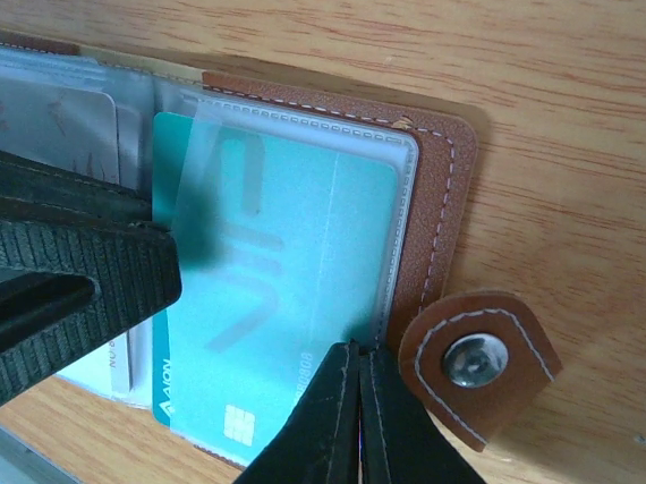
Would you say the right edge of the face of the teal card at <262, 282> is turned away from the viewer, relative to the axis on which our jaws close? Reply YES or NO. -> NO
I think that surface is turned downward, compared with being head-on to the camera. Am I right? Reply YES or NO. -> YES
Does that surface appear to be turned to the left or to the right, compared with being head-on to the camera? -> to the left
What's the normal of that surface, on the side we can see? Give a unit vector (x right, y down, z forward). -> (-0.38, 0.30, -0.87)
